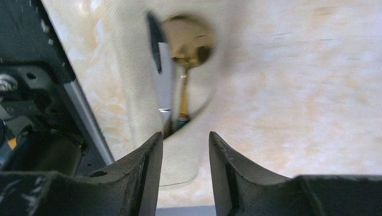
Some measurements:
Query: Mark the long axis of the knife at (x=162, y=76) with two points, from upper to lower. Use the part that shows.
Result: (x=156, y=11) and (x=168, y=136)
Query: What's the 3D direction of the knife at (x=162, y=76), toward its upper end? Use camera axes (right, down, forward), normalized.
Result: [0.02, -0.73, -0.68]
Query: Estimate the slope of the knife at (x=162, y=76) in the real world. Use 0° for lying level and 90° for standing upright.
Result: 0 degrees
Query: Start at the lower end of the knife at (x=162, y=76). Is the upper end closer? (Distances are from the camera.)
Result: Yes
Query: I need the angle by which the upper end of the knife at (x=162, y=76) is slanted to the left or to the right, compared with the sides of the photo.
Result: To the left by 6 degrees
